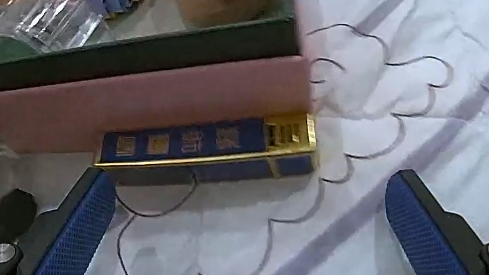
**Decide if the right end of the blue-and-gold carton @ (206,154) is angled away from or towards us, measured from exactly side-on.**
Towards us.

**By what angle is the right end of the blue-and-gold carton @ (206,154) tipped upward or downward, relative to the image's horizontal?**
Upward by 5°.

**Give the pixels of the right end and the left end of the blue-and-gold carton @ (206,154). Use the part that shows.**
(316,141) and (96,162)

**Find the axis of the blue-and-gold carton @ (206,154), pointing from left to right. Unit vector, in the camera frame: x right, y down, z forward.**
x=0.98, y=-0.11, z=-0.15

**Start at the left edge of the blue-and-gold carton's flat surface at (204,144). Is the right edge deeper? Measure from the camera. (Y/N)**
N

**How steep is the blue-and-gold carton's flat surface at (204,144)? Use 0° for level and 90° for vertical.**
5°.

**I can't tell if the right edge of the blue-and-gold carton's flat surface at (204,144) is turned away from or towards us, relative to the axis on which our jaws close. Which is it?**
Towards us.

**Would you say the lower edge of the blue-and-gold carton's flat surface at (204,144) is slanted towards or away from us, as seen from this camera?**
Towards us.

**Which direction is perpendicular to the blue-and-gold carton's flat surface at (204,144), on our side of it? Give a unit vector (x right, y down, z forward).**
x=-0.18, y=-0.37, z=-0.91

